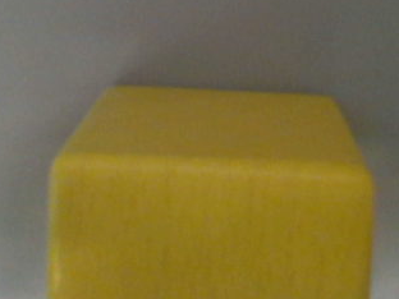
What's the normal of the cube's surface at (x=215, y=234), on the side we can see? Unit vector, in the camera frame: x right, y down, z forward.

(-0.02, 0.23, -0.97)

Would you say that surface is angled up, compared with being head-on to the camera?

no

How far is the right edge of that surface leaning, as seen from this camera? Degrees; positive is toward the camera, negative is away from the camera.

0

